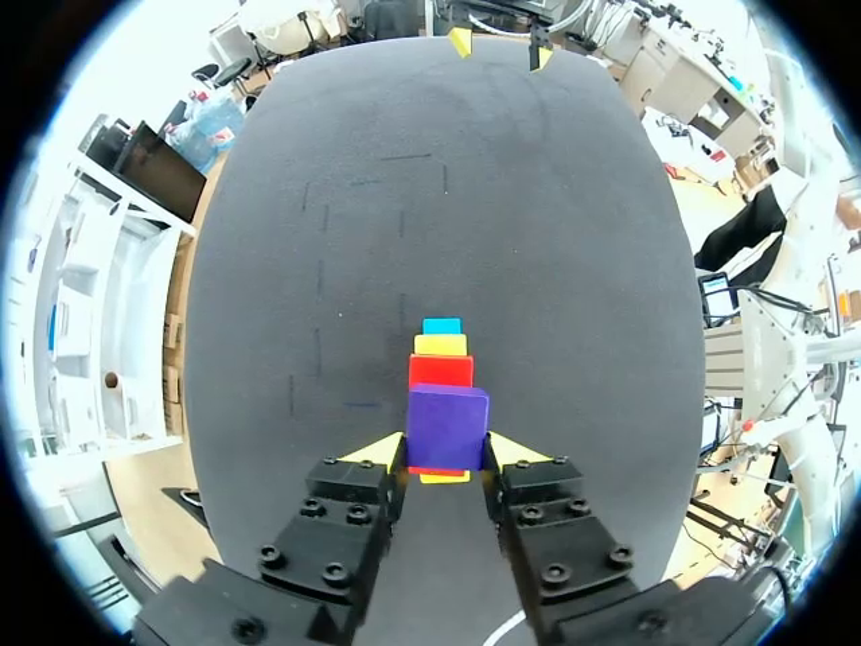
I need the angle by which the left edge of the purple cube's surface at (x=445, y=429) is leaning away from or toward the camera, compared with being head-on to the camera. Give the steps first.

Normal (right, down, forward): [-0.09, -0.05, -0.99]
Result: 2° away from the camera

